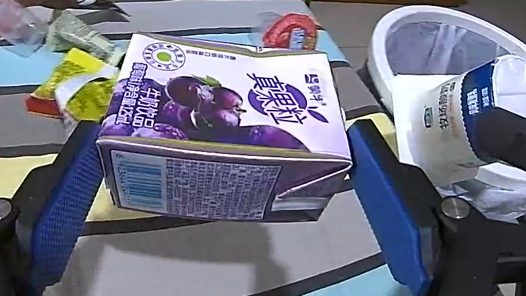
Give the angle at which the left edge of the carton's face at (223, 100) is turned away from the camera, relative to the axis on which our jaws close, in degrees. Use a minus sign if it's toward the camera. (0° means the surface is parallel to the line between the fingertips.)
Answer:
-6
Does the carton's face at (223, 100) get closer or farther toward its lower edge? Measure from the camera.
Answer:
Closer.
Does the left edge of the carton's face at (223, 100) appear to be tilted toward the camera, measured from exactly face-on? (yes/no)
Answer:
Yes.
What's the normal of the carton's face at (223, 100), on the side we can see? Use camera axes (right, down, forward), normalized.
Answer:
(0.17, -0.63, -0.76)
